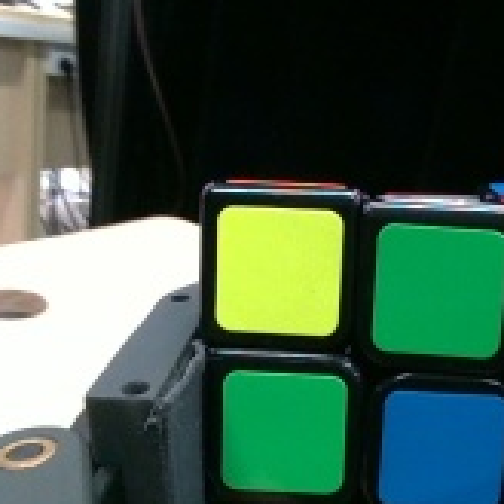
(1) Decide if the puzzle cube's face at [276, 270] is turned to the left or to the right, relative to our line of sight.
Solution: Left.
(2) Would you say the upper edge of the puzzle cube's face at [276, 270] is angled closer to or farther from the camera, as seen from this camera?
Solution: Closer.
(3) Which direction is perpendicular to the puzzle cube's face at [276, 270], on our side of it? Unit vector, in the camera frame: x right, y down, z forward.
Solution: (-0.18, 0.13, -0.98)
